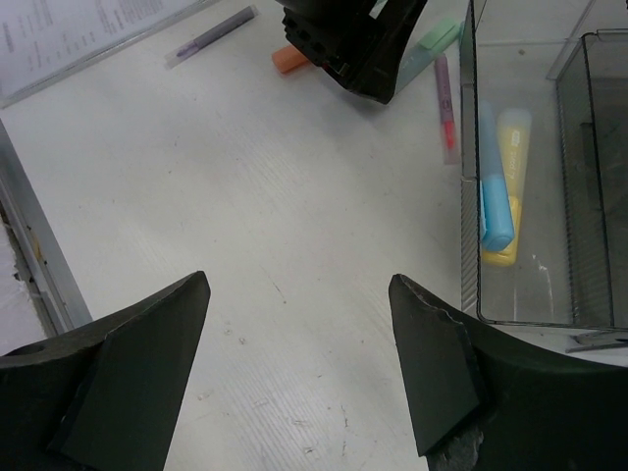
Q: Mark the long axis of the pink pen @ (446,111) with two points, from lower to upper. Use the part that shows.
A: (452,164) and (440,54)
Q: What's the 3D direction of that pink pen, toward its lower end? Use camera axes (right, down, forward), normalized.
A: [-0.01, 0.95, -0.30]
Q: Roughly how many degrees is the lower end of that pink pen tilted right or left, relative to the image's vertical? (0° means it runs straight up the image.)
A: 6° right
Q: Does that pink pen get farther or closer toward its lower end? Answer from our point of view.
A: closer
